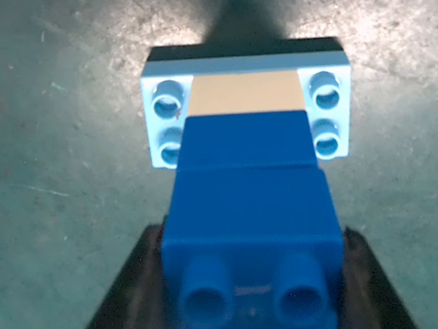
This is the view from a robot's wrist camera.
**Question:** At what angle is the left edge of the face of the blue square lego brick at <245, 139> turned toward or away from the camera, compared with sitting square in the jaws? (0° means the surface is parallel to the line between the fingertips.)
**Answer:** 1° away from the camera

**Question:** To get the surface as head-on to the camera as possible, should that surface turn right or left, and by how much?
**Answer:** turn it 2° right

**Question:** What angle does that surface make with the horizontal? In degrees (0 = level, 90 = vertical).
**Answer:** 89°

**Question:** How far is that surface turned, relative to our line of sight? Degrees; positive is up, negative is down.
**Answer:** 54

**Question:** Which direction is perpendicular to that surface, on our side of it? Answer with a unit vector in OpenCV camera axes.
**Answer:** (-0.05, -0.78, -0.63)

